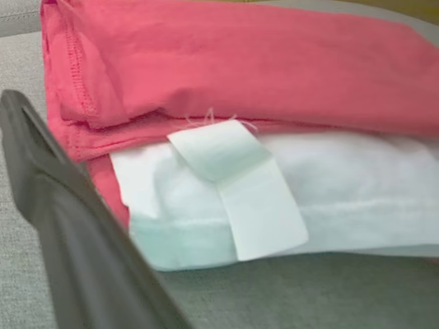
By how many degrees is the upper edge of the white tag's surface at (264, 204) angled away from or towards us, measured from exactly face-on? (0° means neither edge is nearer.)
17 deg away

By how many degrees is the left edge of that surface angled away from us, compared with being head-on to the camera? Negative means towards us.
32

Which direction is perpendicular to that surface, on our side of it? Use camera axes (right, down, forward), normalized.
[-0.57, -0.30, -0.76]

